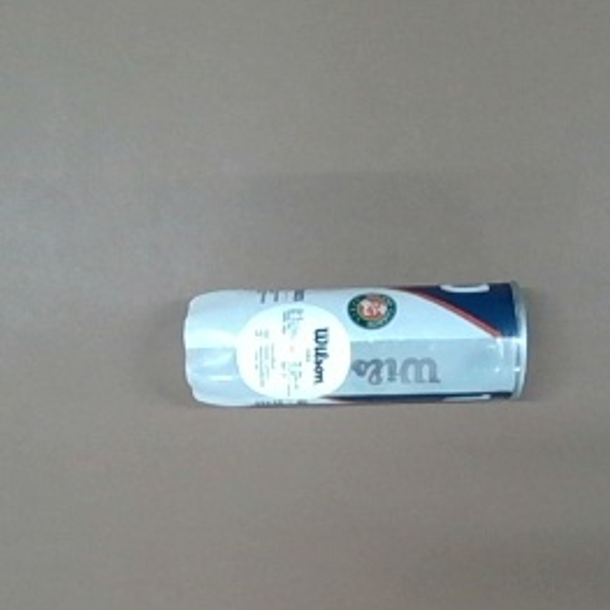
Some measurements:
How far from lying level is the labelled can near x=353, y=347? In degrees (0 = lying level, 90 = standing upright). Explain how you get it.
Ends: left x=185, y=349; right x=525, y=344
Axis, right to left (right, down, forward): x=-1.00, y=0.02, z=0.04
Up: x=-0.04, y=-0.02, z=-1.00
Result: 0°
